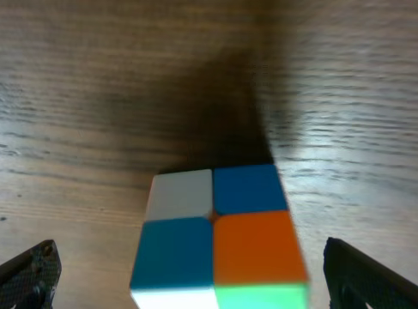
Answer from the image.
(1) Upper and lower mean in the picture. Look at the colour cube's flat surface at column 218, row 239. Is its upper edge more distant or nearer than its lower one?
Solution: more distant
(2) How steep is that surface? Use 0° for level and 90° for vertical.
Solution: 89°
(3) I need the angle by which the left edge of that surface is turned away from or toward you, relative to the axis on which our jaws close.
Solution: away from me by 11°
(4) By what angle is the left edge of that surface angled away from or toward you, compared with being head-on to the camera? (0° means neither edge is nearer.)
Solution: away from me by 7°
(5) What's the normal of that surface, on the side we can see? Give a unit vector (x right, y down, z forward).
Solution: [-0.13, -0.78, -0.61]
